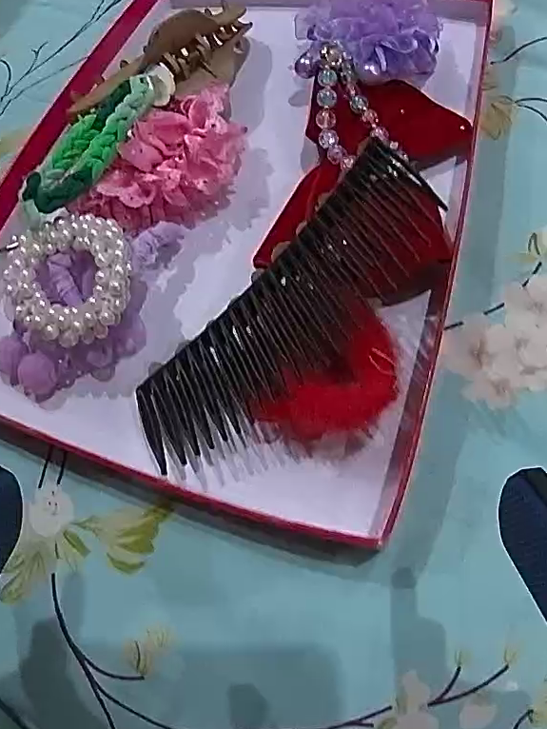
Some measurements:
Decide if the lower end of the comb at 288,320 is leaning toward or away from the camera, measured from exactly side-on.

Away.

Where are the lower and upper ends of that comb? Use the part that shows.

148,461 and 426,177

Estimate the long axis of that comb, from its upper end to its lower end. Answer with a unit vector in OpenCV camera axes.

[-0.68, 0.68, 0.27]

